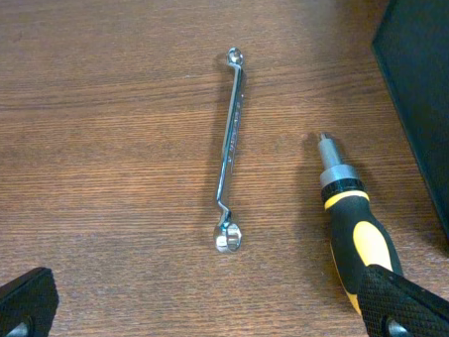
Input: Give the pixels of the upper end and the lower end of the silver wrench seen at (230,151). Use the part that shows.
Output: (241,48) and (219,252)
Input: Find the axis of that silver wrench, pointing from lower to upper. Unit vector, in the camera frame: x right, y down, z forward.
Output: [0.10, -0.88, 0.46]
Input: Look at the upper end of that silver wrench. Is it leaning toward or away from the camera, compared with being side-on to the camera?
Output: Away from the camera.
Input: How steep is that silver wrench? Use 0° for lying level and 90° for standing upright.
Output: 2 degrees.
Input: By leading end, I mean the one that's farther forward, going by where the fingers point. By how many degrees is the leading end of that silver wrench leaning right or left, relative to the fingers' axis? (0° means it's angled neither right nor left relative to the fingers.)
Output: Right by 8 degrees.
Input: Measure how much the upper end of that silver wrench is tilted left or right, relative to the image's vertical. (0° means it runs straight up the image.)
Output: Right by 6 degrees.
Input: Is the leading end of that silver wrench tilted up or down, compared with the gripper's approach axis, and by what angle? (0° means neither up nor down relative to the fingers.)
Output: Up by 37 degrees.
